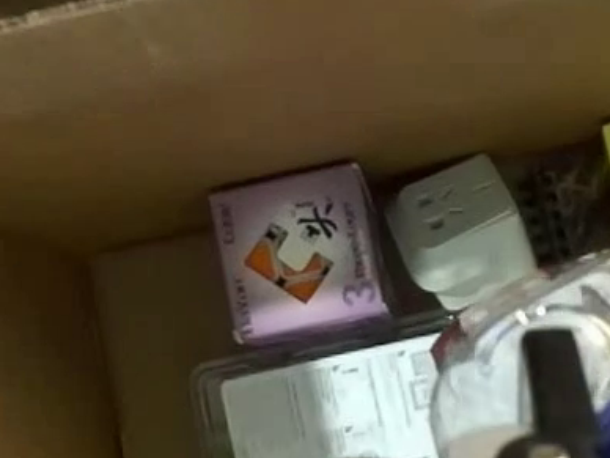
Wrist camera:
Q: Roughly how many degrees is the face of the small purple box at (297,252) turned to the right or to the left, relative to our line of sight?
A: 10 deg to the left
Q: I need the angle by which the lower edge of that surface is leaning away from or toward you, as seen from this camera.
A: 9 deg toward me
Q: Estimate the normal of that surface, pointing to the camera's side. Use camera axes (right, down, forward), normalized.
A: x=-0.17, y=-0.17, z=-0.97
